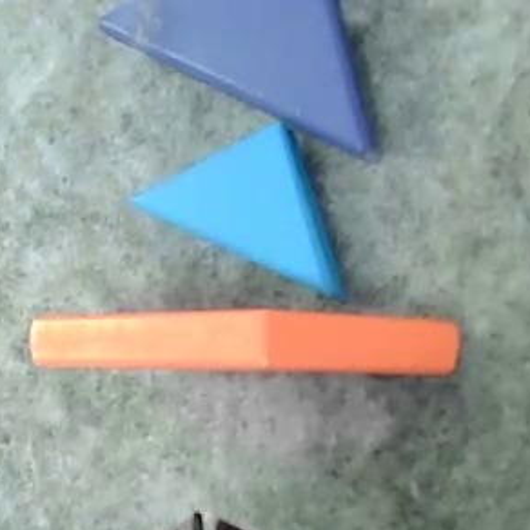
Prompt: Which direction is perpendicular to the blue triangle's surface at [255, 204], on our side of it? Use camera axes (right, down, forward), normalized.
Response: x=-0.39, y=-0.22, z=-0.89

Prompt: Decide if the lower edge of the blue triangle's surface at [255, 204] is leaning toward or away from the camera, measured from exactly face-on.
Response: Toward

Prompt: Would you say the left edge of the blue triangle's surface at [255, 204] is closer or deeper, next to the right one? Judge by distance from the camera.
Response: Deeper

